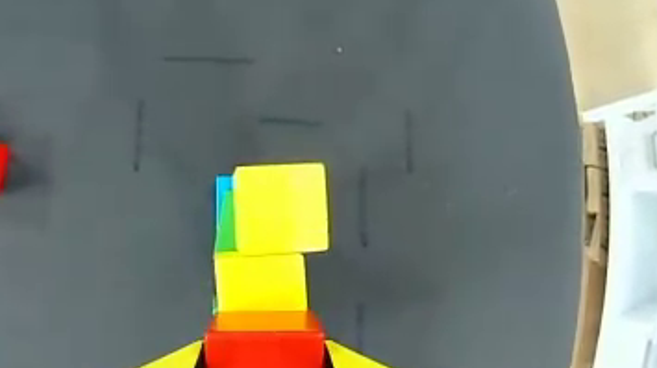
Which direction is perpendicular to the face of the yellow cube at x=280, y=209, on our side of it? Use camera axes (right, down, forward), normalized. [0.22, -0.07, -0.97]
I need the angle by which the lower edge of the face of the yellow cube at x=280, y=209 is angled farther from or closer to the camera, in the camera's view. 0°.
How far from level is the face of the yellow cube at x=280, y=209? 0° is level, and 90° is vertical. 3°.
